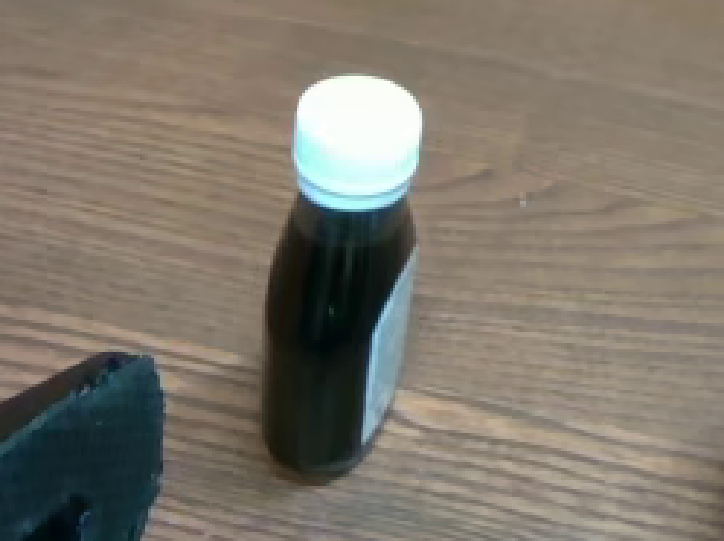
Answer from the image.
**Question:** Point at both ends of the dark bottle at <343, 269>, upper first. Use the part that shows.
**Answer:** <367, 76> and <318, 478>

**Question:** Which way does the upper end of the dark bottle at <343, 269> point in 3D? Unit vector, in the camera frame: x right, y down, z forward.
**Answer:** (0.09, -0.81, -0.59)

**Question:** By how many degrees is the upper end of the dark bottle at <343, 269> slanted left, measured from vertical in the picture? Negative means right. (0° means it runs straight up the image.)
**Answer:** -7

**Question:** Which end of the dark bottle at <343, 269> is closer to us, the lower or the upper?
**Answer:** the upper end

